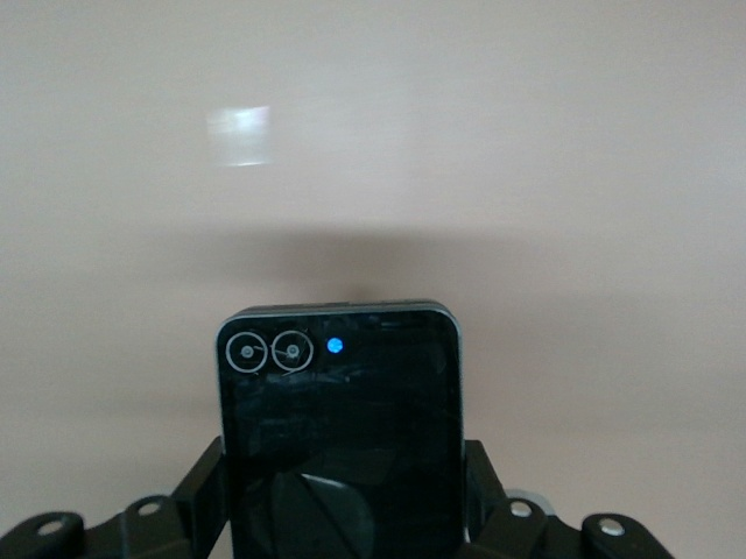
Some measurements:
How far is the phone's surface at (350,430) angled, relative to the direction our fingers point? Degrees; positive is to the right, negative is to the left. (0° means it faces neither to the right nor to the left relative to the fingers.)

1

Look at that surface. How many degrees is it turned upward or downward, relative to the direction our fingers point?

1 deg up

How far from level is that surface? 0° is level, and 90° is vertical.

8 deg

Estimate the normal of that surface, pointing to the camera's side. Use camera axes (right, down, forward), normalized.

(0.00, 0.06, -1.00)

